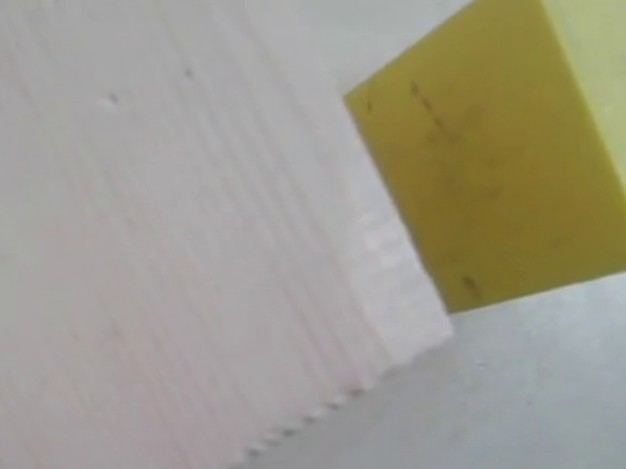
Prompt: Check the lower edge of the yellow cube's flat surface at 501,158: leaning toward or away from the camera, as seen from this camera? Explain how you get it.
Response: Normal (right, down, forward): x=-0.75, y=0.28, z=-0.60
Result: away

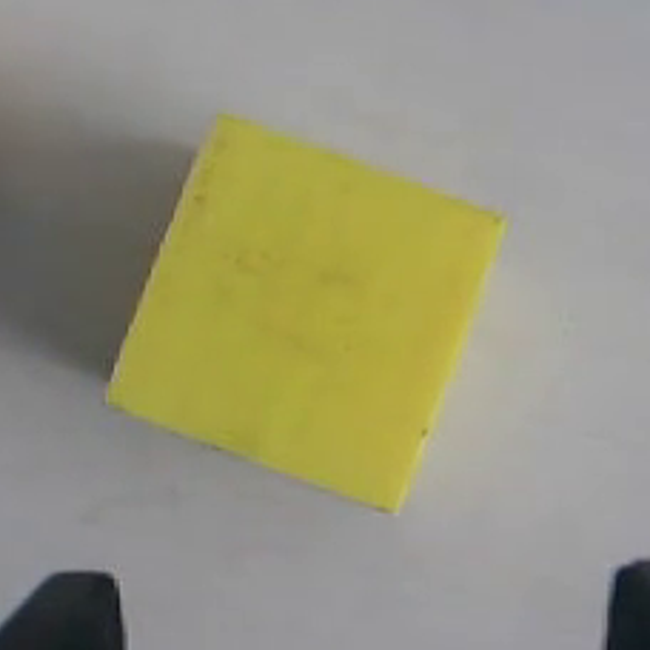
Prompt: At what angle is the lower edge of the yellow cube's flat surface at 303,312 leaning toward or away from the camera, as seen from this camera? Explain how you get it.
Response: Normal (right, down, forward): x=-0.06, y=-0.06, z=-1.00
Result: toward by 4°

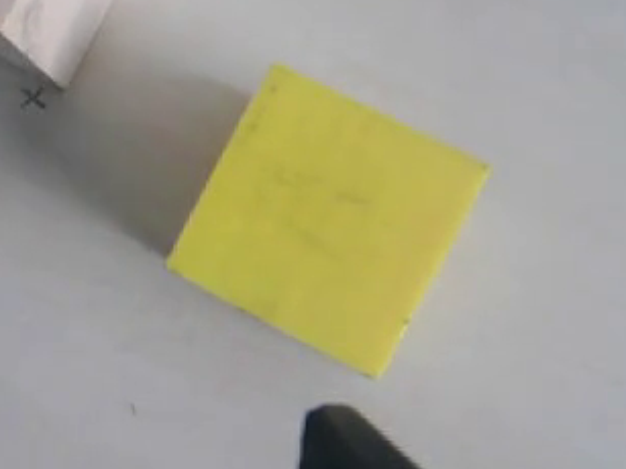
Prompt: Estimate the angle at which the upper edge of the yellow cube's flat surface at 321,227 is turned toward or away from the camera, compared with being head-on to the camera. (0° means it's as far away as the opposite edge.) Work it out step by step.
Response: Normal (right, down, forward): x=0.02, y=-0.05, z=-1.00
Result: away by 3°

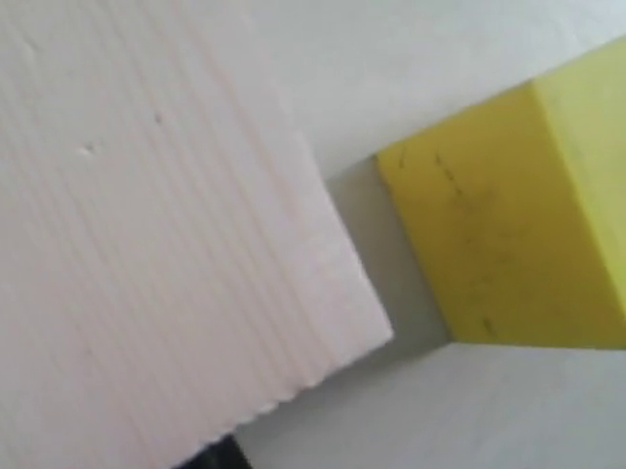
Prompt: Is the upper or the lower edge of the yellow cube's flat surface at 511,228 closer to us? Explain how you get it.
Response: Normal (right, down, forward): x=-0.81, y=0.37, z=-0.46
Result: upper

